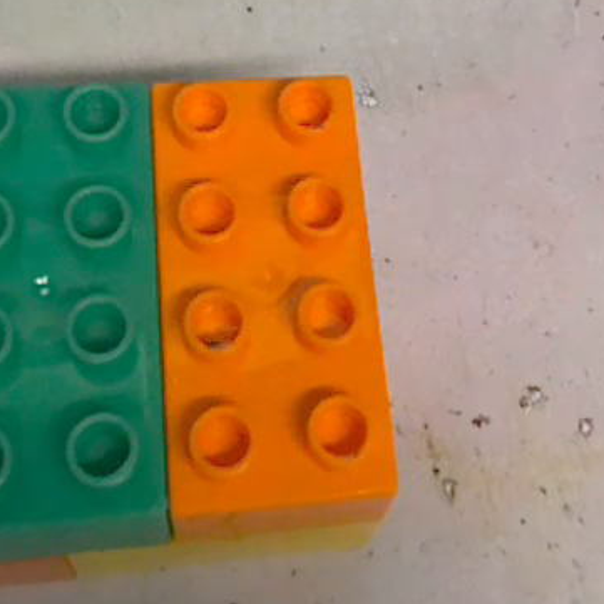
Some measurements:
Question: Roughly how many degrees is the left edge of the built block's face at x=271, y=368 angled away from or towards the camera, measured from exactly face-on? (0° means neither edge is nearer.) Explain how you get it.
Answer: Normal (right, down, forward): [0.04, -0.34, -0.94]
Result: 1° towards the camera

